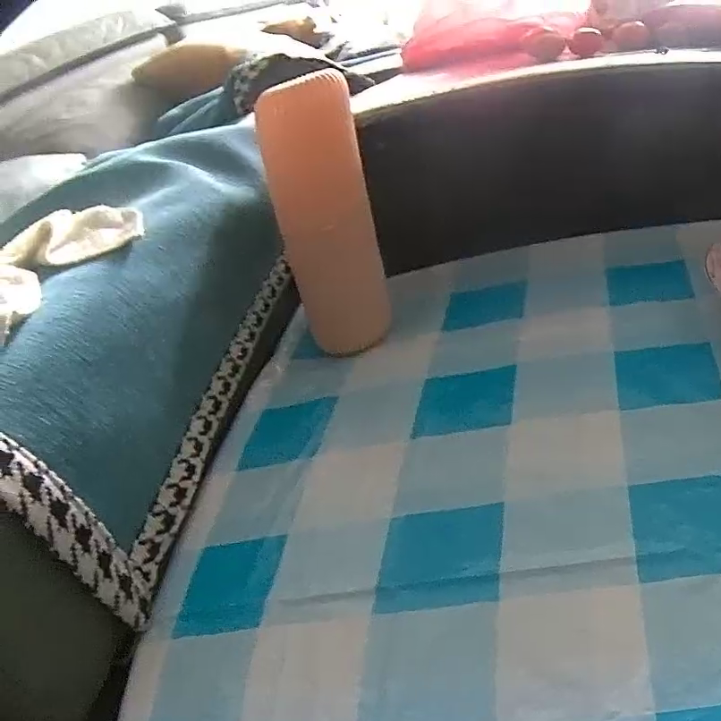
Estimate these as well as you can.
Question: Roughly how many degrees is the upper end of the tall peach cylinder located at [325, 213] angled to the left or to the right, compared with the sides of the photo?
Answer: 12 deg left

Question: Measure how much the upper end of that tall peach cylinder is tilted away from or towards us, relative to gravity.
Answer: 1 deg towards

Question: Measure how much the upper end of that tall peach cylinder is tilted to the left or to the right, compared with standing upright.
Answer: 4 deg right

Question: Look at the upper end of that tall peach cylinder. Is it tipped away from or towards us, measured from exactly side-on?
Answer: towards

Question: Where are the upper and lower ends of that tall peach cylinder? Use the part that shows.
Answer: [303, 76] and [359, 351]

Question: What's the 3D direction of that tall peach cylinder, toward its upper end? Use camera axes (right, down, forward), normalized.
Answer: [-0.28, -0.85, -0.45]

